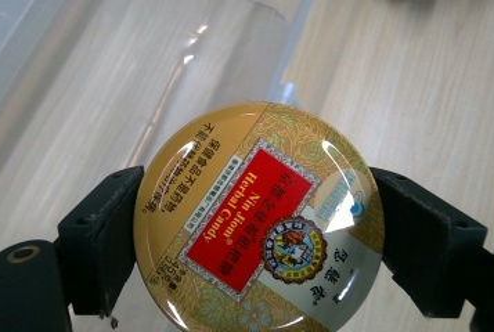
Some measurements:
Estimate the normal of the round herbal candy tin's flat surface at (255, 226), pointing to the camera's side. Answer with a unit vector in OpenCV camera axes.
(0.07, -0.10, -0.99)
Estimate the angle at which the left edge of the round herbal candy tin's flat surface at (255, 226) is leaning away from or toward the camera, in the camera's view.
6° toward the camera
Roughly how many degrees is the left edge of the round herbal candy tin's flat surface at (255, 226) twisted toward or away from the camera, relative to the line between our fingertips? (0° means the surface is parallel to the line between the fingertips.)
0°
